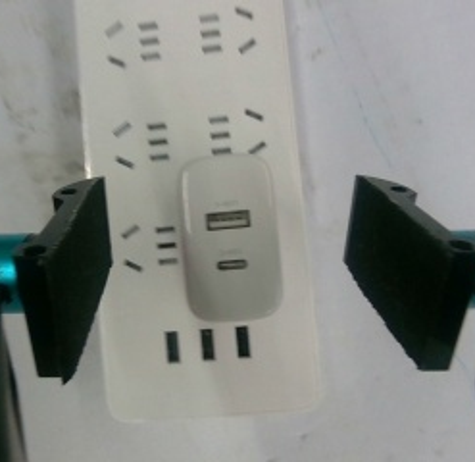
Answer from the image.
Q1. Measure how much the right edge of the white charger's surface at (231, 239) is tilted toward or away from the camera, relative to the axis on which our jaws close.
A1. toward the camera by 5 deg

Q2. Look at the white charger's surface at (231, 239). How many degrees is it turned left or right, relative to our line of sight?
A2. 0 deg

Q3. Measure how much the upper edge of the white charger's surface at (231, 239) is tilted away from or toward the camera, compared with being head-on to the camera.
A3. away from the camera by 1 deg

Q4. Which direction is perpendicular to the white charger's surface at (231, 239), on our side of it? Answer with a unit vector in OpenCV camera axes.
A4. x=0.02, y=-0.03, z=-1.00

